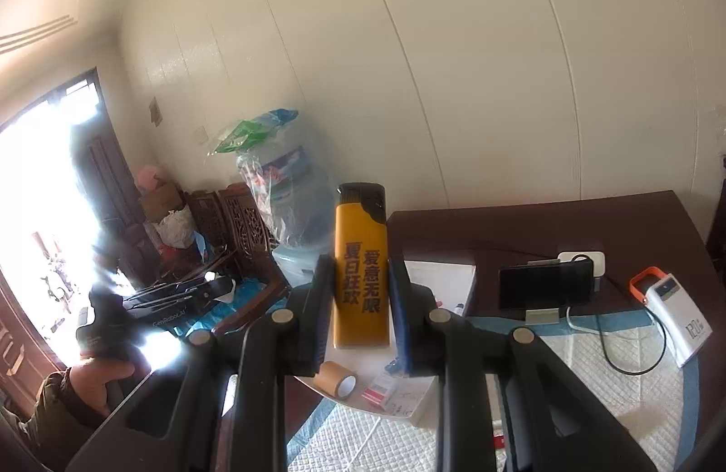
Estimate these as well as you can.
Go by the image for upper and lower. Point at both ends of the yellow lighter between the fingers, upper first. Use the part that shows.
x=362, y=182 and x=359, y=348
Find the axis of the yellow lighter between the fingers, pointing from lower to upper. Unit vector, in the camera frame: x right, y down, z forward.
x=0.02, y=-0.92, z=0.38
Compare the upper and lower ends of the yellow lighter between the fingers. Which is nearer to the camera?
The lower end
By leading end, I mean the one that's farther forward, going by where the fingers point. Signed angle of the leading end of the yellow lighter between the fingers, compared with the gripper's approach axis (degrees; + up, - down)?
43
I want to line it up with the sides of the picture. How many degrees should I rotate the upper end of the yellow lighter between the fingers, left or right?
Turn it 1 degree left
